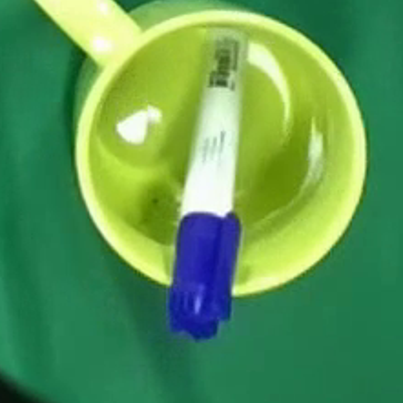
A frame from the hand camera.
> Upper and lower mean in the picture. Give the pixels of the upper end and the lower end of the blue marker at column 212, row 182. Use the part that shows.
column 227, row 29 and column 197, row 338
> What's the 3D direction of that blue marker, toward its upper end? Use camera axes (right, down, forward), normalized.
x=0.08, y=-0.73, z=0.67
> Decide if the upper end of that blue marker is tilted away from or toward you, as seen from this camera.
away from me
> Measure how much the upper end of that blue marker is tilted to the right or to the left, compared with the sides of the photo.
to the right by 6°
